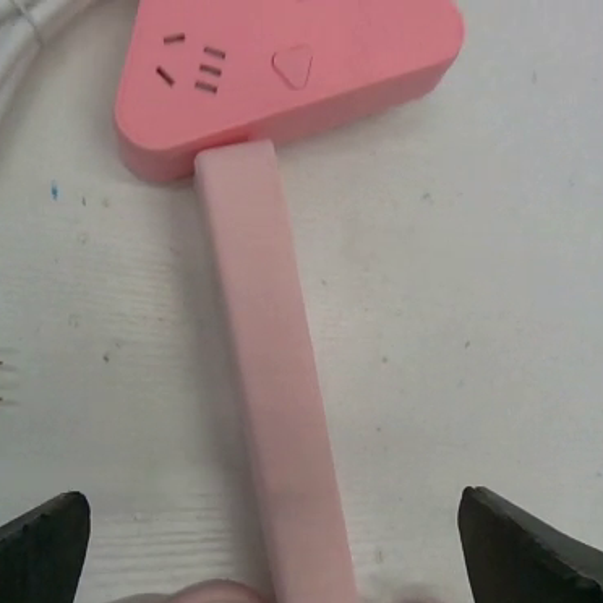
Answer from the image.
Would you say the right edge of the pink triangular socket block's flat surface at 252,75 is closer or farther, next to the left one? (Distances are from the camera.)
Farther
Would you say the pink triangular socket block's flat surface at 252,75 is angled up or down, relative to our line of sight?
Up
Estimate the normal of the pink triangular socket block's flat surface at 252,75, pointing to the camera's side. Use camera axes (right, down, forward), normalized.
[0.20, -0.21, -0.96]
